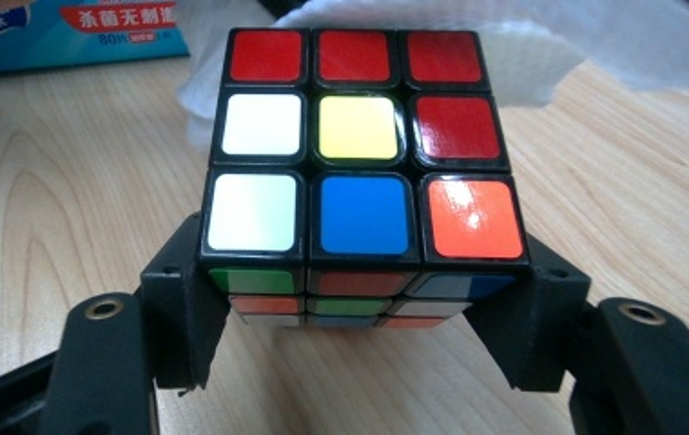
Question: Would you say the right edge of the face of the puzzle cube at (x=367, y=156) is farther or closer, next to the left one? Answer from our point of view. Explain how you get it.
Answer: Normal (right, down, forward): x=0.10, y=-0.43, z=-0.89
Result: farther

